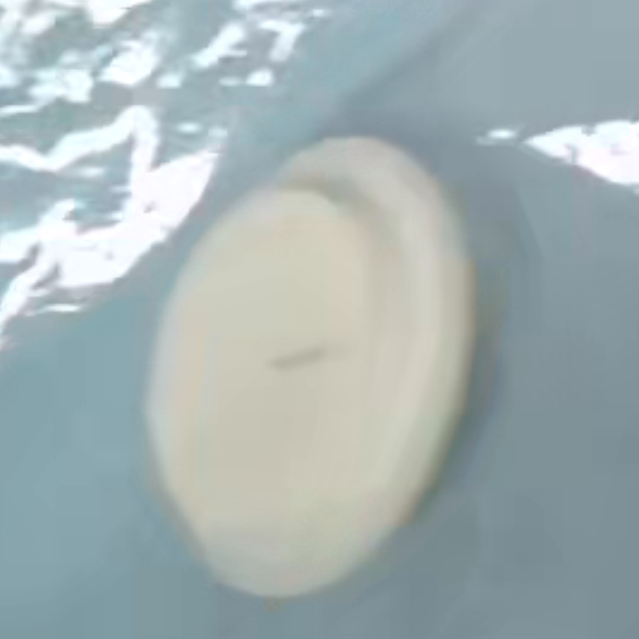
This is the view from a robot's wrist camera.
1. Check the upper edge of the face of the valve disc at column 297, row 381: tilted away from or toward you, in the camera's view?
away from me
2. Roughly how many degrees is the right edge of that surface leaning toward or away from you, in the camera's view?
toward me by 44°
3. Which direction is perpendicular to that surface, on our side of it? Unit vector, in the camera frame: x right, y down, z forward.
x=-0.68, y=-0.19, z=-0.71
